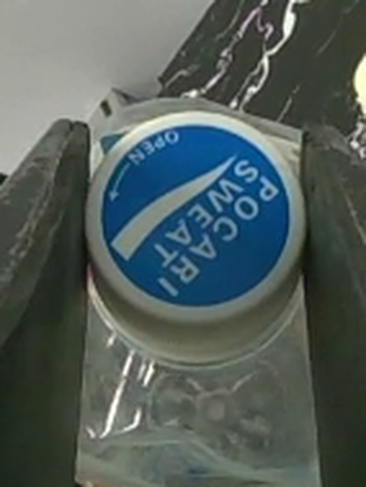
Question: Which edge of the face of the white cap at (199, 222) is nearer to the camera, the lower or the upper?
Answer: the lower edge

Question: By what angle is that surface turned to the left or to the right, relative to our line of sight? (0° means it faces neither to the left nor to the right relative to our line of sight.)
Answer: to the right by 3°

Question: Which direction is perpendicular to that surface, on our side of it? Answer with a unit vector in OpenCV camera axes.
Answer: (0.03, -0.17, -0.98)

